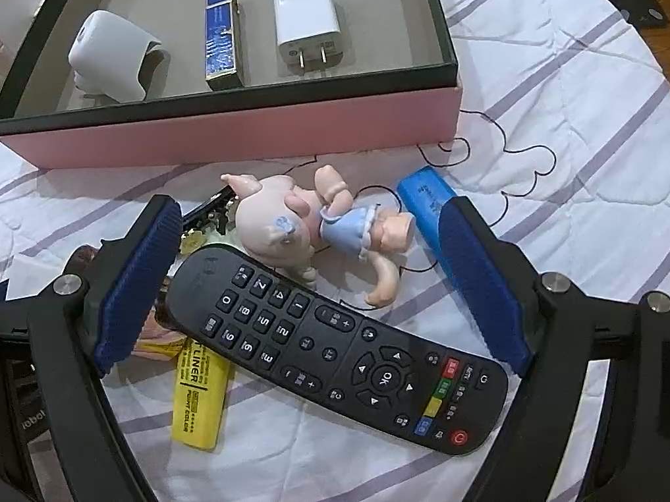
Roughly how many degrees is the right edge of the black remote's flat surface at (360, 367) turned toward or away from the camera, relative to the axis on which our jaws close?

Toward the camera by 3 deg

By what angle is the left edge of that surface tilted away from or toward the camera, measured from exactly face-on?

Toward the camera by 4 deg

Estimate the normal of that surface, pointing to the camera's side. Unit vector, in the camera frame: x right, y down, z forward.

[0.01, -0.19, -0.98]

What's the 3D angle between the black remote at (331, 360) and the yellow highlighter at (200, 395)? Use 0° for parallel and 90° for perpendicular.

67 deg

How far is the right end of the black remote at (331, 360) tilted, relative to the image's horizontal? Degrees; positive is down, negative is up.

24

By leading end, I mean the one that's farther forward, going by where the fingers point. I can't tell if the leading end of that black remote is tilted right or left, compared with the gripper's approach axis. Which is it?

Left

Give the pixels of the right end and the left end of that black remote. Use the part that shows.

(498, 418) and (175, 273)

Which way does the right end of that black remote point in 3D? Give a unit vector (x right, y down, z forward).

[0.90, 0.43, -0.08]

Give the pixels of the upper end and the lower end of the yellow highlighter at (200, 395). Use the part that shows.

(206, 341) and (195, 448)

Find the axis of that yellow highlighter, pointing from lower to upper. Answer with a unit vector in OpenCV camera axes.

[0.05, -0.97, 0.22]

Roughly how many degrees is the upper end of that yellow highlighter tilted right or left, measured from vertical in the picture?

Right by 6 deg

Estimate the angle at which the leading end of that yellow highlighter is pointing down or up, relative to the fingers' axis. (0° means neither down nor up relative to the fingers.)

Up by 41 deg

